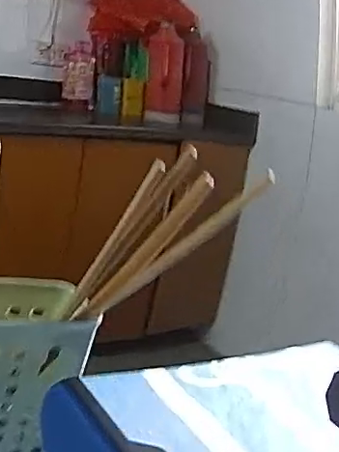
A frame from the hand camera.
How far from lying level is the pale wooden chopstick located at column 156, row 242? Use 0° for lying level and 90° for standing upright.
58 deg
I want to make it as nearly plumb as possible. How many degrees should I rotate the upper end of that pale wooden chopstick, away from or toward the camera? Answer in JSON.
{"turn": "toward", "degrees": 2}
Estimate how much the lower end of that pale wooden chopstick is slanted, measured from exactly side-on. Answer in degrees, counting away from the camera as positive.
10
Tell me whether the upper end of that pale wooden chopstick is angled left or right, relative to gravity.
right
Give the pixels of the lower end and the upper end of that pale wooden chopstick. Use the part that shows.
column 96, row 305 and column 212, row 176
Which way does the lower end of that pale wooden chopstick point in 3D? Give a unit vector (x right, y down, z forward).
(-0.69, 0.71, 0.14)
